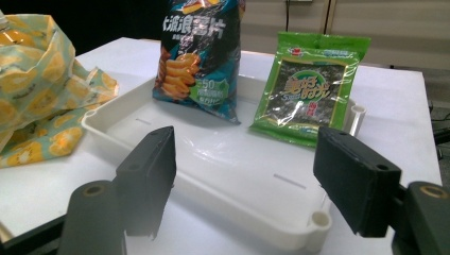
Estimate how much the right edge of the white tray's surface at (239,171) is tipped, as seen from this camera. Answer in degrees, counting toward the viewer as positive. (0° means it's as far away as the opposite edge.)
4
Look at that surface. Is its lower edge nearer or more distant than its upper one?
Nearer
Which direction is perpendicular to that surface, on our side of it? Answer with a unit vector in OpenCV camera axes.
[-0.09, -0.78, -0.62]
